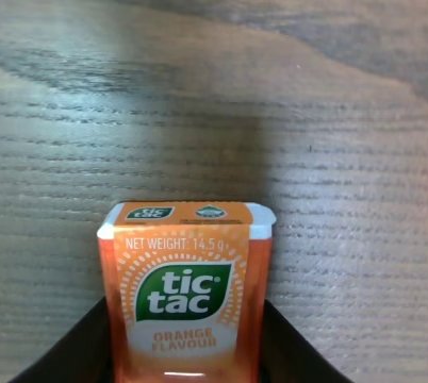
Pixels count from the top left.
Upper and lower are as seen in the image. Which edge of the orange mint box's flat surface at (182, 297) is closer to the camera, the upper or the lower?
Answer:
the upper edge
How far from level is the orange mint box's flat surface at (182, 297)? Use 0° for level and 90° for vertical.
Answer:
4 deg
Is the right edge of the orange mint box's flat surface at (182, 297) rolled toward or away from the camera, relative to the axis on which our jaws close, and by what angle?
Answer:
4 deg away from the camera
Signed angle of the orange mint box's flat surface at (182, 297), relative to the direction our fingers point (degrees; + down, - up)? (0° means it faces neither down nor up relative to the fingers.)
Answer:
-14
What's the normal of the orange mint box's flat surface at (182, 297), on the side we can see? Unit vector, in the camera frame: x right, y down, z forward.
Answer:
(0.09, 0.21, -0.97)
